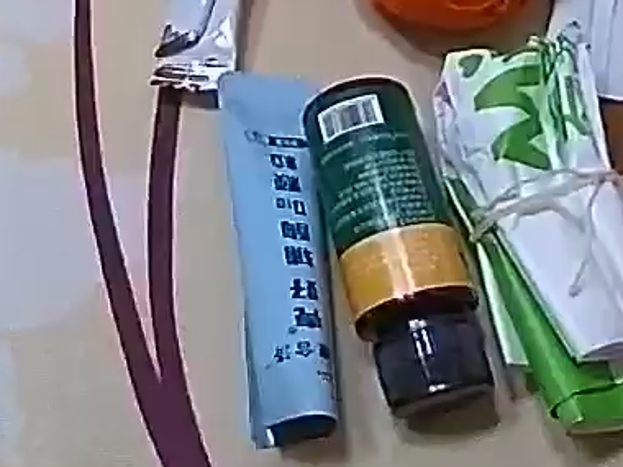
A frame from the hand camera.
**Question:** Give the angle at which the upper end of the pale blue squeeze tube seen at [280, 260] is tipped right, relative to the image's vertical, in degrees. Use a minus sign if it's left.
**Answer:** -7

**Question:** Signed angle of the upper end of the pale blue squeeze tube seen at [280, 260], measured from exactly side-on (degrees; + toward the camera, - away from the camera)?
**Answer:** -31

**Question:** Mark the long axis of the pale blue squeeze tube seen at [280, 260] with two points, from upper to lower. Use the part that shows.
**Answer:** [259, 71] and [302, 446]

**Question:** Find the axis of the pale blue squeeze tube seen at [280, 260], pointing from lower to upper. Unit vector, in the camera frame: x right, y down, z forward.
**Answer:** [-0.12, -0.85, 0.52]

